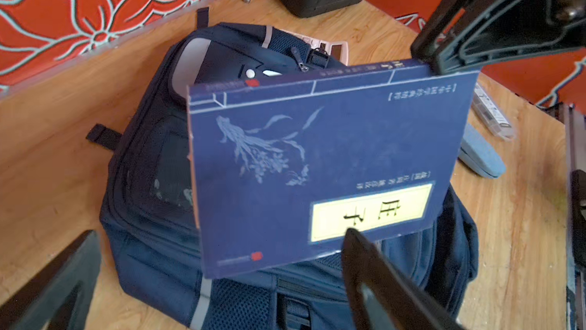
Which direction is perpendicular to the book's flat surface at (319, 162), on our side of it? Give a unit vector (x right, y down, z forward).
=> x=0.35, y=0.56, z=-0.75
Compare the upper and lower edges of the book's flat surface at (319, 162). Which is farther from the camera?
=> The lower edge.
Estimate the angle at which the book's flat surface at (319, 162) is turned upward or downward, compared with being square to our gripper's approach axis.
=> Upward by 6°.
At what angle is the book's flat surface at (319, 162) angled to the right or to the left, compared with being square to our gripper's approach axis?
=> To the right by 6°.
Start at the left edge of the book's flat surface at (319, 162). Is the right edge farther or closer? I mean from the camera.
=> Farther.
